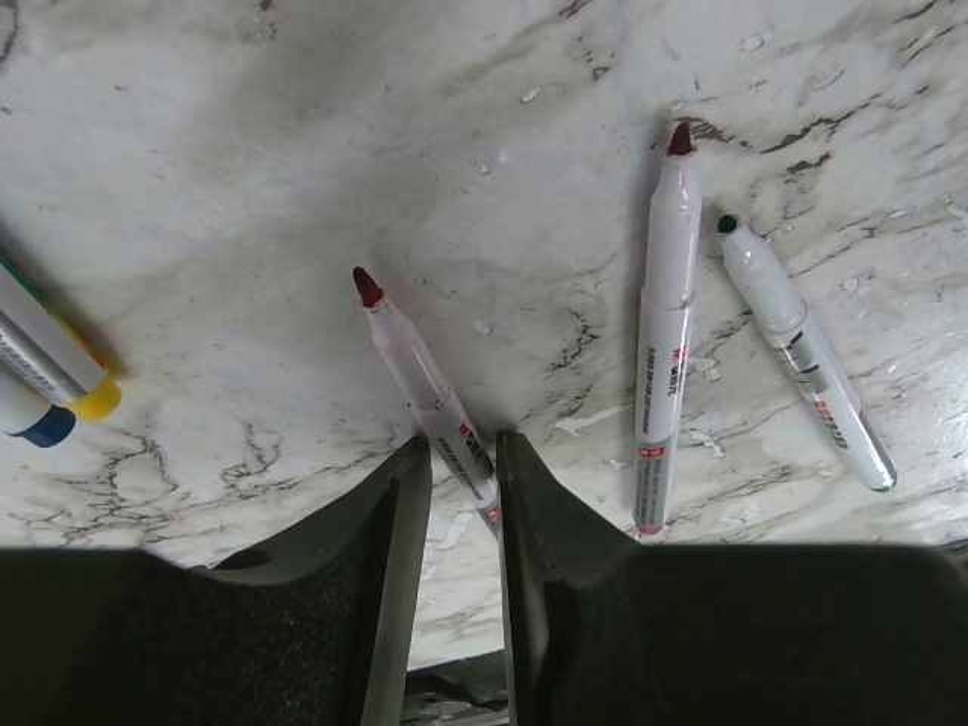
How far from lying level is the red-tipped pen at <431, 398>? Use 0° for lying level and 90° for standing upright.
4 degrees.
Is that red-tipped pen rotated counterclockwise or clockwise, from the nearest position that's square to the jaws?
Counterclockwise.
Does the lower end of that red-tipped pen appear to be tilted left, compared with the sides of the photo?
No.
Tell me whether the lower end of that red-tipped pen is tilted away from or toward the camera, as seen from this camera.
Away.
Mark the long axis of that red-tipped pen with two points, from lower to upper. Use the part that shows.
<509, 528> and <353, 268>
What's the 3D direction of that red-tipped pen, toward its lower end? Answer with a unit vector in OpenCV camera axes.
(0.30, 0.65, 0.70)
